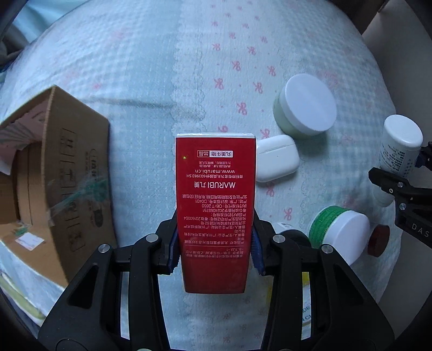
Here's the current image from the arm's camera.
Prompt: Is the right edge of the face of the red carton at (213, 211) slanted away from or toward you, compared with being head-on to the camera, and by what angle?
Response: 0 deg.

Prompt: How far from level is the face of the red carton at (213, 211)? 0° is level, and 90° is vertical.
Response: 7 deg.

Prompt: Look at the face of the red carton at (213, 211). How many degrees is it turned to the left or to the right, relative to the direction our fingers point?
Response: 0 deg.

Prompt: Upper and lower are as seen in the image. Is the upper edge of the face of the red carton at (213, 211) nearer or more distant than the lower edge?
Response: Nearer.

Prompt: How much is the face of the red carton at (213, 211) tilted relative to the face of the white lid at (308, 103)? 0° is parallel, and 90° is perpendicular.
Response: 6 deg.

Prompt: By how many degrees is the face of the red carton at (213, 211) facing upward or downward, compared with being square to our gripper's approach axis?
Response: 12 deg upward.

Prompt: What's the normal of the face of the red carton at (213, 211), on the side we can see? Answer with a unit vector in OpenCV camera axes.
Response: (0.01, 0.13, -0.99)

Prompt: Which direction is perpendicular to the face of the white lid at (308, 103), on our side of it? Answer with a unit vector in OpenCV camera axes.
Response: (-0.01, 0.02, -1.00)

